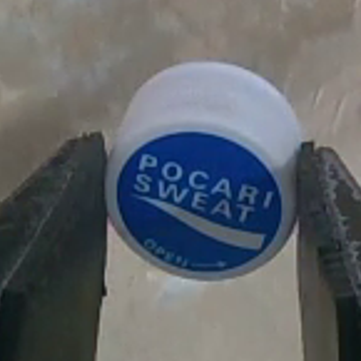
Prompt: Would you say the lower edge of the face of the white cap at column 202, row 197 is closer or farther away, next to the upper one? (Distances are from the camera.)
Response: Farther away

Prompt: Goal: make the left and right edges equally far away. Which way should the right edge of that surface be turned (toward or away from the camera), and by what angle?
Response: Turn it away from the camera by 7 degrees

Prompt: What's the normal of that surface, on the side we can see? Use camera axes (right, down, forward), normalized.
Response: x=-0.12, y=0.47, z=-0.87

